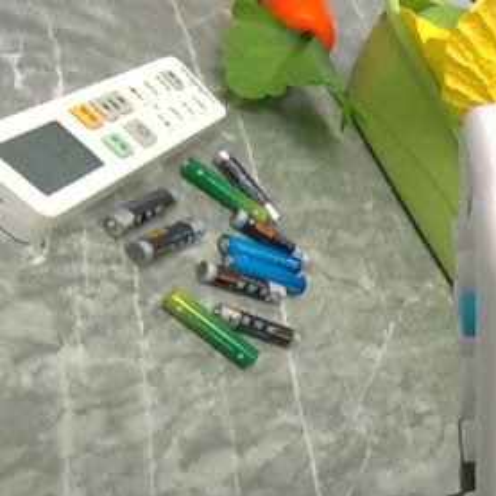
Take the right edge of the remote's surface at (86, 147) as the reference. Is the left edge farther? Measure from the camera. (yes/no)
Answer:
no
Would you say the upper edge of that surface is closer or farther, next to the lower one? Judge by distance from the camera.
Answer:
farther
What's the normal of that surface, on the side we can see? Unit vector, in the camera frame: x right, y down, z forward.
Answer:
x=0.58, y=-0.56, z=-0.60
